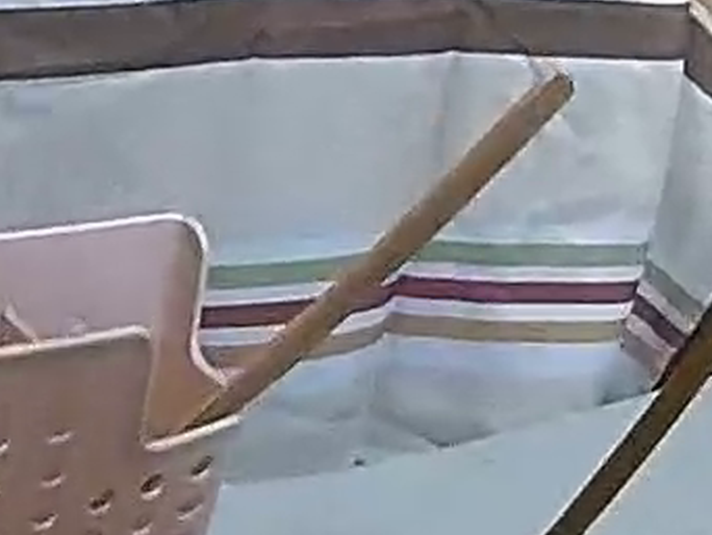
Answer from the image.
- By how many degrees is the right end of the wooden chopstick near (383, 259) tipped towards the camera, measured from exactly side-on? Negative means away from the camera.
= 9
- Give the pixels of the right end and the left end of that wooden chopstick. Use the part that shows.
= (566, 74) and (188, 433)
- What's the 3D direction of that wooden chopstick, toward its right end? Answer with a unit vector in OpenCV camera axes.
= (0.73, -0.66, -0.18)
